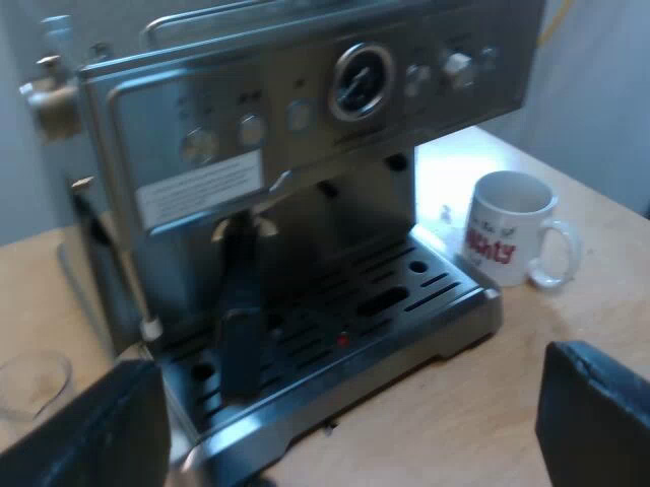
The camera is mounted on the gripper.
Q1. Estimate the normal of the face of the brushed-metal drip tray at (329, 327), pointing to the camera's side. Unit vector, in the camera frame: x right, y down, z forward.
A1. (0.00, -0.79, -0.62)

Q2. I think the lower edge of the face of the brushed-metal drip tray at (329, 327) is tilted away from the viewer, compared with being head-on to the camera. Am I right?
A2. No

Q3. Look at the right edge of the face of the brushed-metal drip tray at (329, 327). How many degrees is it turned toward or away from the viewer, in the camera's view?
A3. 0 deg

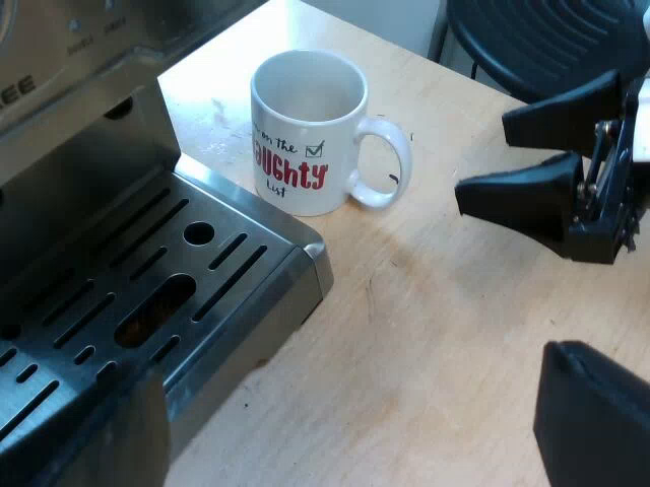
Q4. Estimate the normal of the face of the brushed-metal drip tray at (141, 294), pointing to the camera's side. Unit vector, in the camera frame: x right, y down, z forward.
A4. (0.07, -0.61, -0.79)

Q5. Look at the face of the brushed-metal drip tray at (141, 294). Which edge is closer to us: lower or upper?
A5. Lower

